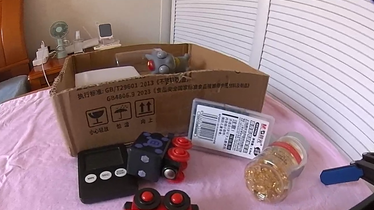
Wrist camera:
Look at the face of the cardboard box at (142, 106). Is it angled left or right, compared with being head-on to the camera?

Right.

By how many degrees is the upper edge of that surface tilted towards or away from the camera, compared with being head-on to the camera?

24 degrees towards the camera.

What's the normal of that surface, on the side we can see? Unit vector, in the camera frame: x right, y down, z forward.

(0.42, 0.41, -0.81)

